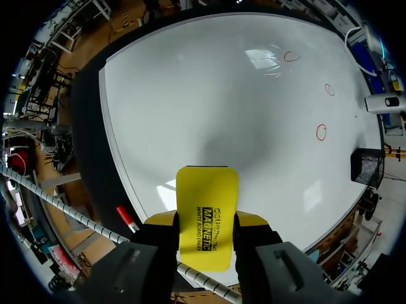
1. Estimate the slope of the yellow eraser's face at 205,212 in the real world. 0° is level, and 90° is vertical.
9 degrees
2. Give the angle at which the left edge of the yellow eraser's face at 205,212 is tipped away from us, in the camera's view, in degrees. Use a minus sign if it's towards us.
1
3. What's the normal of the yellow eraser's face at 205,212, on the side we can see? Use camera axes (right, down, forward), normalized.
[-0.04, -0.13, -0.99]
